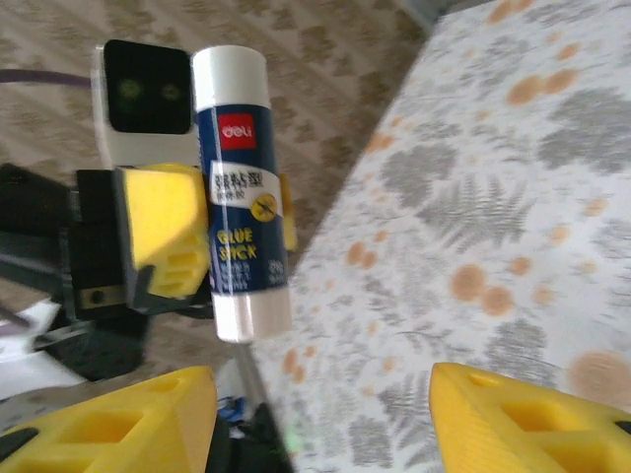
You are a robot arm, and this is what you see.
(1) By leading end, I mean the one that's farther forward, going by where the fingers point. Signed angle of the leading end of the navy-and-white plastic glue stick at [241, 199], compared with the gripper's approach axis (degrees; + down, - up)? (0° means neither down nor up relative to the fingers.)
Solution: -66
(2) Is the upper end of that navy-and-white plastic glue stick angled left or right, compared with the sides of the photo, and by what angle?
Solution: 3° left
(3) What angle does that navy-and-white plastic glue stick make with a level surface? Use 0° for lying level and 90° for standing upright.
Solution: 27°
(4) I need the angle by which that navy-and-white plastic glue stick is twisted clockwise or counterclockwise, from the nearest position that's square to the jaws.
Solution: 2° counterclockwise
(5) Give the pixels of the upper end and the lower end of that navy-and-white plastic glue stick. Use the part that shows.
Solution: [233, 46] and [250, 342]
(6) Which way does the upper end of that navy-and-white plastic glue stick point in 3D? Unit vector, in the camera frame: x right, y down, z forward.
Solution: (-0.06, -1.00, -0.01)
